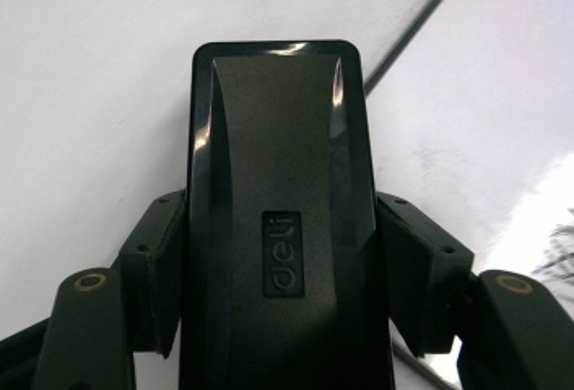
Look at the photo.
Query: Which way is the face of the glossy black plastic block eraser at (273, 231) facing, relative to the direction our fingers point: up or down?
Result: Up
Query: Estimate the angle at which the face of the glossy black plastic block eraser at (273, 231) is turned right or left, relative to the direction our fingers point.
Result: 1 degree left
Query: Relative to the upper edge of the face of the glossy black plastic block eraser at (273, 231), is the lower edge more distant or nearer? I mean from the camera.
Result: Nearer
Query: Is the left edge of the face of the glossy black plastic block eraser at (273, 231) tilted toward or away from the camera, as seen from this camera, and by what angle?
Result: 4 degrees toward
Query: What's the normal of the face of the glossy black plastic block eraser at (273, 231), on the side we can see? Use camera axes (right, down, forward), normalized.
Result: (0.10, -0.29, -0.95)
